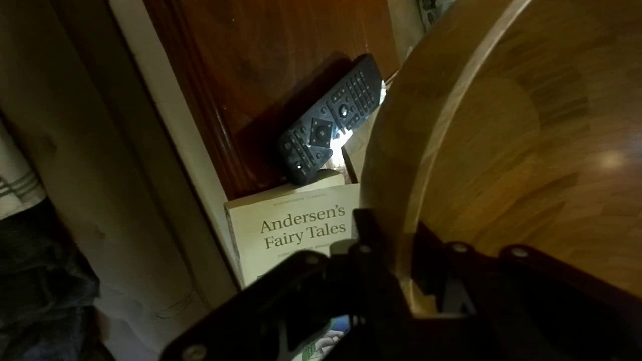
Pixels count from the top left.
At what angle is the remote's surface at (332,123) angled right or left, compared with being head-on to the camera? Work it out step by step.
Normal (right, down, forward): (0.66, 0.04, -0.75)
Result: right by 43°

